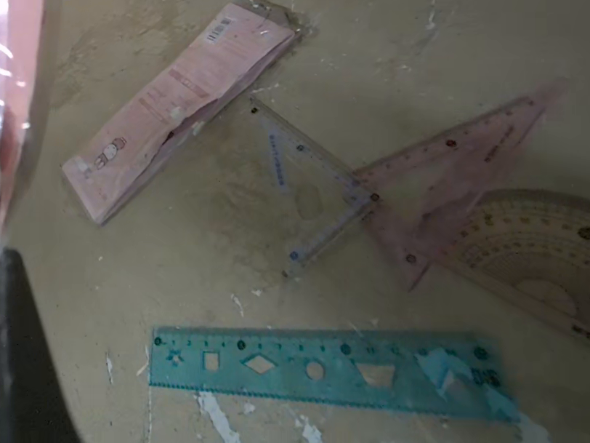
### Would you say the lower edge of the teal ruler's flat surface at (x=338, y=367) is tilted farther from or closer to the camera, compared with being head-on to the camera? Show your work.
Normal (right, down, forward): x=-0.33, y=-0.49, z=-0.81
Result: closer to the camera

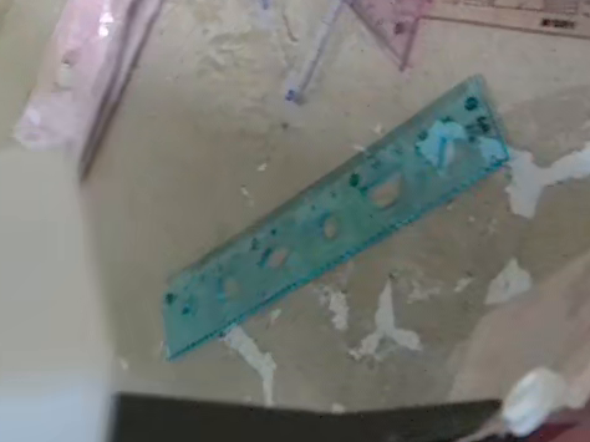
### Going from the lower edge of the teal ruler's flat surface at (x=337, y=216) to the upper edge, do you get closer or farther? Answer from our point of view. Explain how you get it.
Normal (right, down, forward): x=-0.65, y=-0.19, z=-0.73
Result: farther

